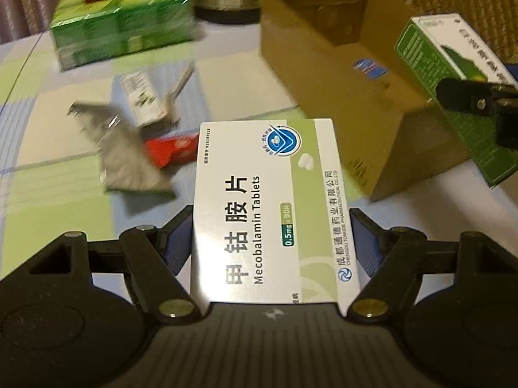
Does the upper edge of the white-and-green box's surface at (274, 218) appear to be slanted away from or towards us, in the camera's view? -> away
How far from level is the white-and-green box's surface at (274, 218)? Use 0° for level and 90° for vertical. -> 11 degrees
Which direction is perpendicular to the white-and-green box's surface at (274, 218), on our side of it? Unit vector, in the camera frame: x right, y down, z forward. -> [-0.02, -0.43, -0.90]
